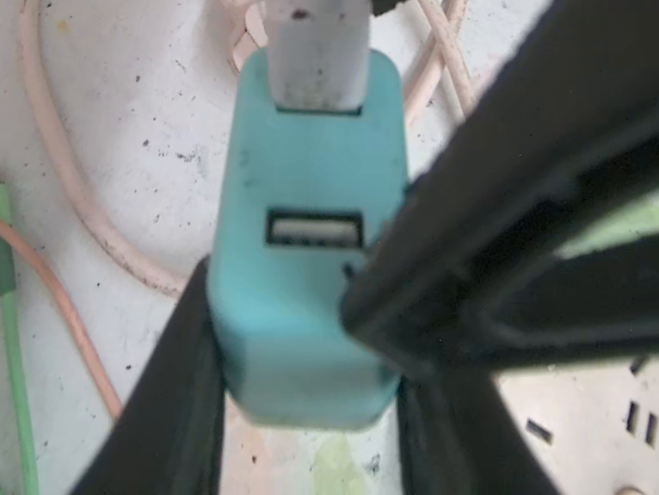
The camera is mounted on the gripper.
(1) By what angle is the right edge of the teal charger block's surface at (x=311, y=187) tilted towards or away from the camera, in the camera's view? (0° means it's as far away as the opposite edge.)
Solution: 1 deg away from the camera
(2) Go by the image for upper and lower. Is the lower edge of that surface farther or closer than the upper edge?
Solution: closer
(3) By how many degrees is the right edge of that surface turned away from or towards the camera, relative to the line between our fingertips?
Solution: 0 deg
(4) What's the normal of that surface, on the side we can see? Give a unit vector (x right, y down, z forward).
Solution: (0.04, -0.27, -0.96)
